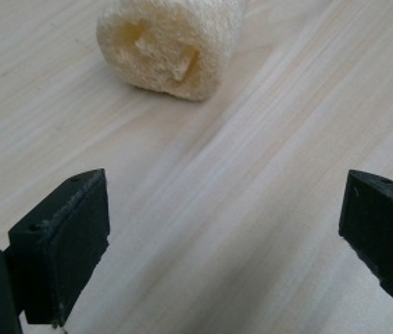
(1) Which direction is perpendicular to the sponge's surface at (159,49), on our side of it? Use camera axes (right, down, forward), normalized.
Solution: x=-0.18, y=0.88, z=-0.45
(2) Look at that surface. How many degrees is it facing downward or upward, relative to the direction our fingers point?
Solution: 45 deg down
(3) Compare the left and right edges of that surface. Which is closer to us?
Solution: right
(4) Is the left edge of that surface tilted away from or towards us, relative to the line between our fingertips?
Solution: away
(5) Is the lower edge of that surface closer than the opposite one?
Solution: no
